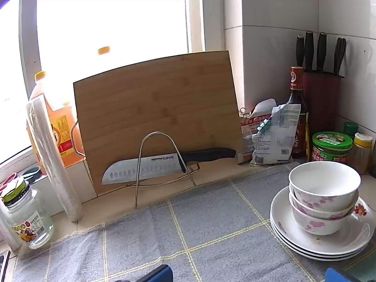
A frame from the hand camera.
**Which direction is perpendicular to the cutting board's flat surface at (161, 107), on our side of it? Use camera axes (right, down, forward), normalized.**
x=0.19, y=0.01, z=-0.98

